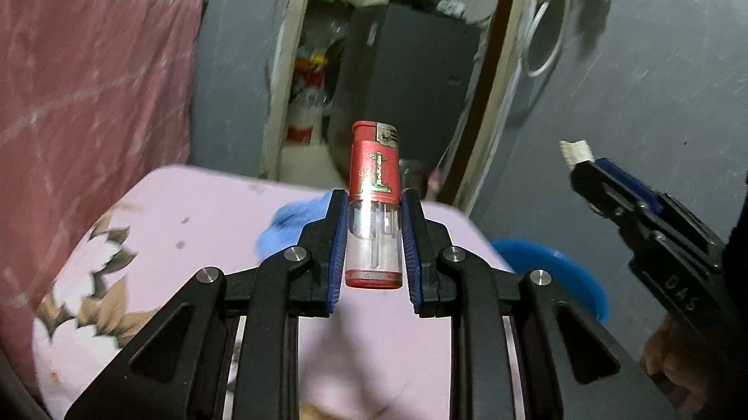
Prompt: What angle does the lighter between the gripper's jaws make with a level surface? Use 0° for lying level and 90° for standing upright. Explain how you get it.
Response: Ends: lower (372, 290); upper (377, 120)
Axis, upper to lower (right, down, forward): [-0.03, 0.93, -0.38]
Up: [0.24, -0.83, -0.51]
Result: 35 deg

